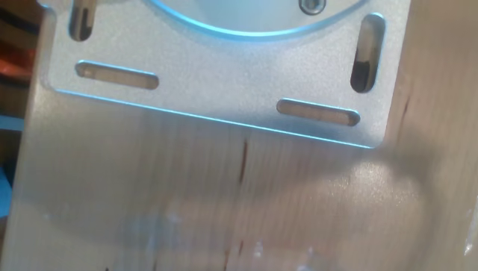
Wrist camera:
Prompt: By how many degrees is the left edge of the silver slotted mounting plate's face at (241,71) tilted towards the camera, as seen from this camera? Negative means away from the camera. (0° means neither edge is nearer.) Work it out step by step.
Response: Normal (right, down, forward): (0.00, -0.02, -1.00)
Result: 0

